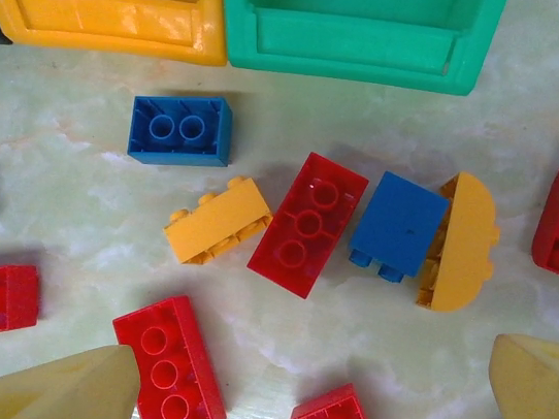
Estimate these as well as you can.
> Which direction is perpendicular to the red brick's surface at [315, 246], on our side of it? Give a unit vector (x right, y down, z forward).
(-0.06, -0.19, -0.98)
